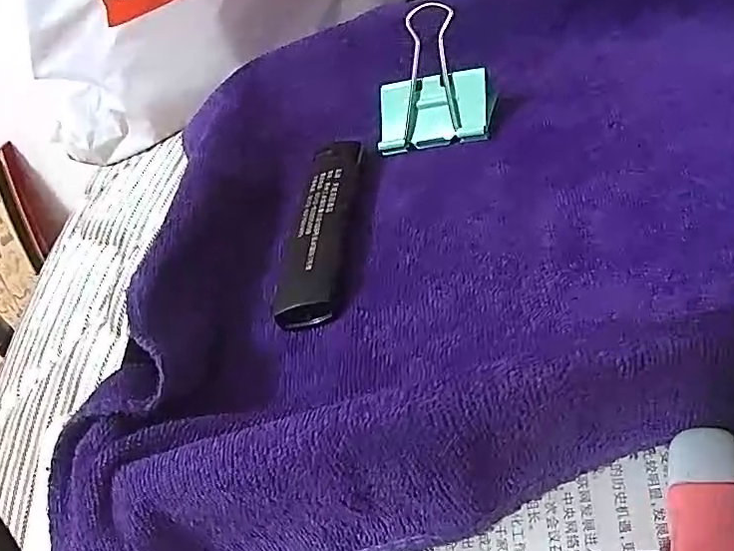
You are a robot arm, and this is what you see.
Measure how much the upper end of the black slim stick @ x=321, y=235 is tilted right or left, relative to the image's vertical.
12 degrees right

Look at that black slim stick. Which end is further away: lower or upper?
Upper

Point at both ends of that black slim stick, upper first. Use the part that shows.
x=346, y=139 and x=303, y=333

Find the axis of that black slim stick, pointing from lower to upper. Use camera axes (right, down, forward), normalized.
[0.08, -0.73, 0.68]

